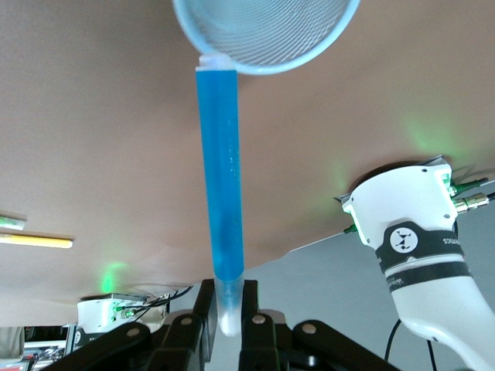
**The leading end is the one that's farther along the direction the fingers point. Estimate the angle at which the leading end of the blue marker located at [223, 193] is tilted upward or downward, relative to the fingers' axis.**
downward by 70°

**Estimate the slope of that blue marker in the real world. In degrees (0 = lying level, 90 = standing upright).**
34°

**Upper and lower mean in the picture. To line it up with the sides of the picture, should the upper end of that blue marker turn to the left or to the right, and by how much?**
turn it to the right by 4°

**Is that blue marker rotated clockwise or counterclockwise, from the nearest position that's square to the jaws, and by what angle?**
counterclockwise by 1°

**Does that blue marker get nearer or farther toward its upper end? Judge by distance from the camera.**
nearer

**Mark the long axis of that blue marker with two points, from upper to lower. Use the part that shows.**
[213, 53] and [232, 335]

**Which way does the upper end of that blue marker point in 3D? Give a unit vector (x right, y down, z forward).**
(-0.02, -0.90, -0.44)

